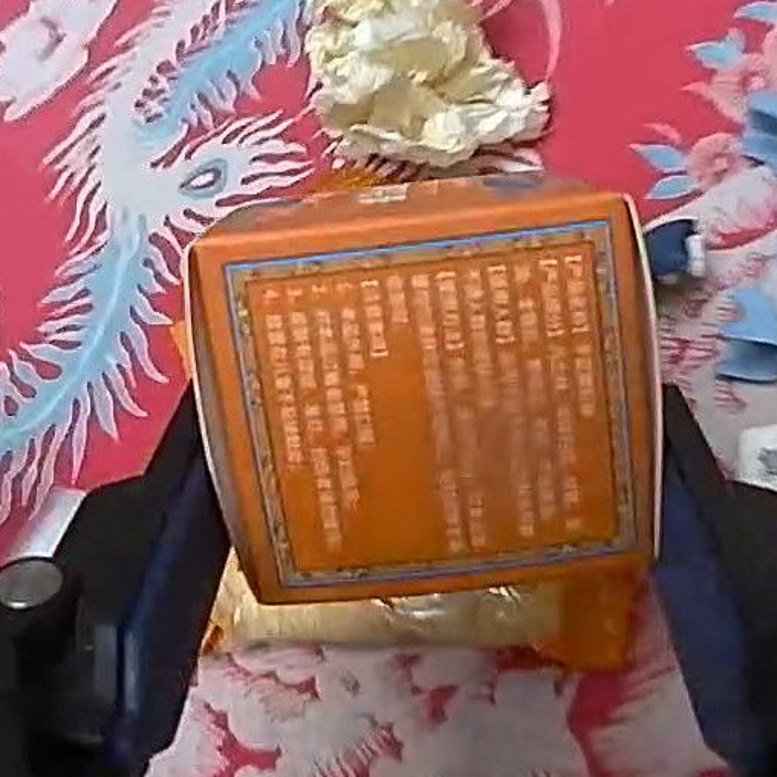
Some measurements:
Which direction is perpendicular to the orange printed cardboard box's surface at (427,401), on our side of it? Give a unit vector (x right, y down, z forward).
x=-0.06, y=0.24, z=-0.97
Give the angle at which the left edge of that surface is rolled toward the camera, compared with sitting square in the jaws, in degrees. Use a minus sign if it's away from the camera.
-1
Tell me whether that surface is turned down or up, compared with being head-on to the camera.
Down
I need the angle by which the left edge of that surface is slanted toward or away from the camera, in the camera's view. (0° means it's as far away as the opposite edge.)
1 degree away
